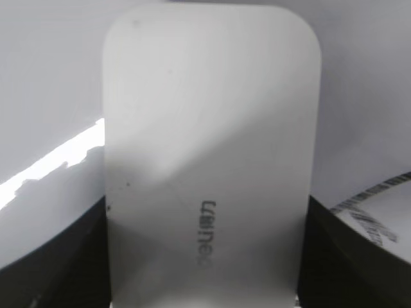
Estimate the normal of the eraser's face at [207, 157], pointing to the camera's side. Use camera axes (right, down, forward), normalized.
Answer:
[0.03, 0.22, -0.98]
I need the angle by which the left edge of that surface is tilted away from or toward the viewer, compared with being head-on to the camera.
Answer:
2 degrees toward
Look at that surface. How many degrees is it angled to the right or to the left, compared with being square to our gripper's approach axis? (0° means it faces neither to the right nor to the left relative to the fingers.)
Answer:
0 degrees
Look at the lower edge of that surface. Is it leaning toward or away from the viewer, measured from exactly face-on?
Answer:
Away
